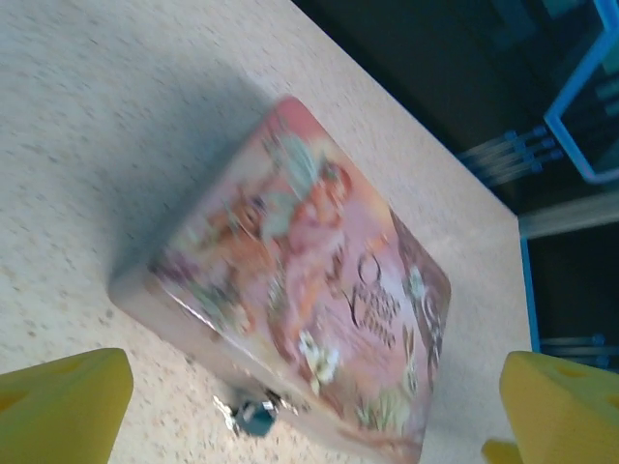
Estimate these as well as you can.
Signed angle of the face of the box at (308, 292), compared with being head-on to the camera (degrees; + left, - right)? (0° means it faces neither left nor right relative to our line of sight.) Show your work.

Normal (right, down, forward): x=0.66, y=-0.23, z=-0.71
Result: -42

